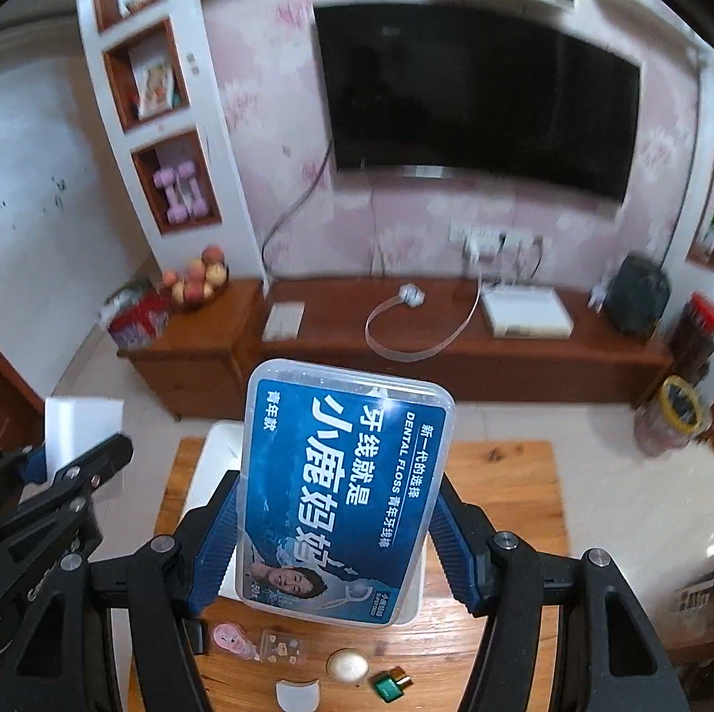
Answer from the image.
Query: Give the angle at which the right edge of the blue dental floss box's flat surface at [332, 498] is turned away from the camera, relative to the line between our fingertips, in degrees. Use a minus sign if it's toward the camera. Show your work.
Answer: Normal (right, down, forward): x=-0.01, y=0.00, z=-1.00
Line between the fingertips: x=1.00, y=0.01, z=0.07
Result: -5
